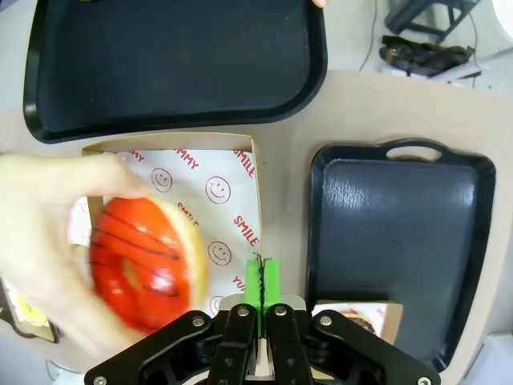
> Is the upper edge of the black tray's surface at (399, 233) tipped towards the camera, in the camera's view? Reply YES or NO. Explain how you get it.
Normal (right, down, forward): [-0.08, 0.15, -0.99]
Result: YES
